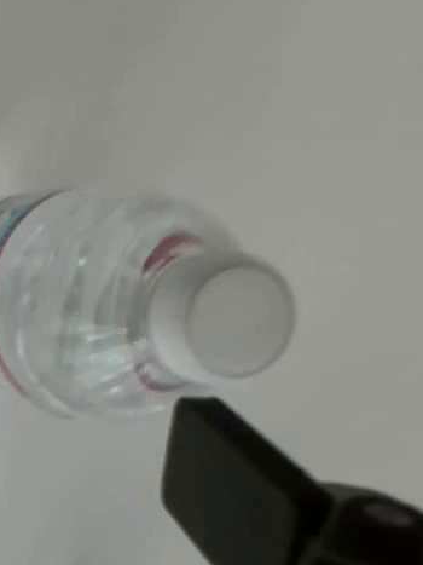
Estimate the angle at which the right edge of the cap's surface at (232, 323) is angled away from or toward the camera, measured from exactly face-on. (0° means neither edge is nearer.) away by 28°
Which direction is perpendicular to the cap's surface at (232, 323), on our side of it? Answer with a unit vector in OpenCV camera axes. x=0.45, y=-0.02, z=-0.89
